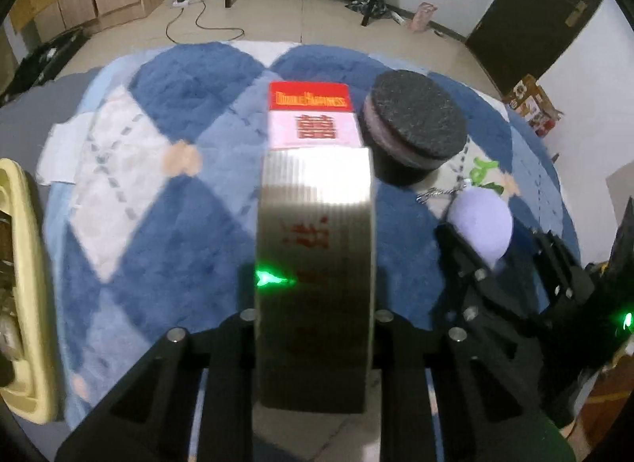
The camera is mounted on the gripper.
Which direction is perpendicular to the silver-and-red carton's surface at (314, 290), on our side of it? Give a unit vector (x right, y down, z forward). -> [-0.04, -0.11, -0.99]
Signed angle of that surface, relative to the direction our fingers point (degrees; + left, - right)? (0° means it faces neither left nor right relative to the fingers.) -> 4
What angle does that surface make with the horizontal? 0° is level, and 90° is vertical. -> 13°
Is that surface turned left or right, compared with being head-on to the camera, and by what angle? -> 3° left
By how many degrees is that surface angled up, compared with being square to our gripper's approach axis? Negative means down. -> 27
